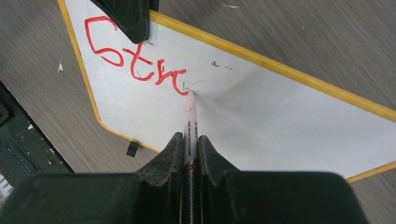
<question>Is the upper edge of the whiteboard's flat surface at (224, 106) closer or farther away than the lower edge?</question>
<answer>closer</answer>
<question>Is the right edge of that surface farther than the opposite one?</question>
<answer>no</answer>
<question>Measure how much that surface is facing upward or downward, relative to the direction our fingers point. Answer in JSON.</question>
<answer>{"direction": "down", "degrees": 1}</answer>
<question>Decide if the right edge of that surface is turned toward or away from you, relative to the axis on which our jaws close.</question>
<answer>toward</answer>
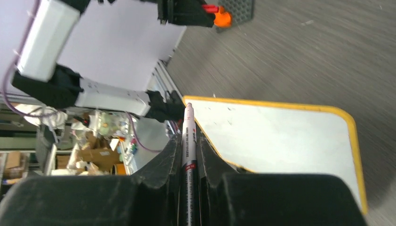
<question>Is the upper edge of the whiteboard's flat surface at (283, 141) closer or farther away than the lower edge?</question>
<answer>closer</answer>
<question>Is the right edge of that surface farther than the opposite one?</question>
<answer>no</answer>
